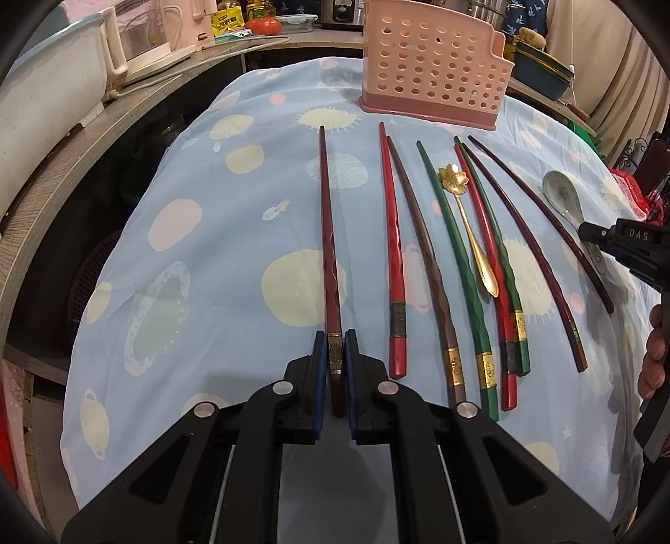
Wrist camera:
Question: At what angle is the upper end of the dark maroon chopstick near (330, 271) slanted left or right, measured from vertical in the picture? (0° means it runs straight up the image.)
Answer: left by 4°

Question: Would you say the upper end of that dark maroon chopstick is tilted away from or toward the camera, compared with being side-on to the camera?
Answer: away

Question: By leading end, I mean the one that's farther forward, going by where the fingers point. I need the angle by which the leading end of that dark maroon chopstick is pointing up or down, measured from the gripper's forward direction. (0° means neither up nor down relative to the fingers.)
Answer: up by 44°

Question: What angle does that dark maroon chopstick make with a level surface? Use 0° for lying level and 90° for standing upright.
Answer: 0°

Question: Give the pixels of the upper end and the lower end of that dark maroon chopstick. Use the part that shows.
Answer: (321, 125) and (340, 417)

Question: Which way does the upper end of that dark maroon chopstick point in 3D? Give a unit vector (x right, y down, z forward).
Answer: [-0.06, -0.86, 0.51]

